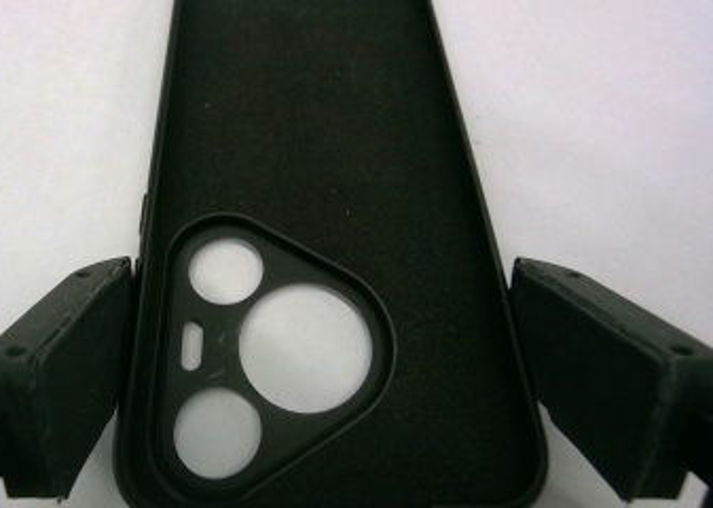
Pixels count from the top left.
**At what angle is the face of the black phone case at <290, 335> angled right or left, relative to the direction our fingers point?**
0 deg

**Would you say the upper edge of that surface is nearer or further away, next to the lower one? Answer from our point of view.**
further away

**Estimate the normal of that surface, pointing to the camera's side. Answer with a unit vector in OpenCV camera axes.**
x=0.16, y=-0.40, z=-0.90

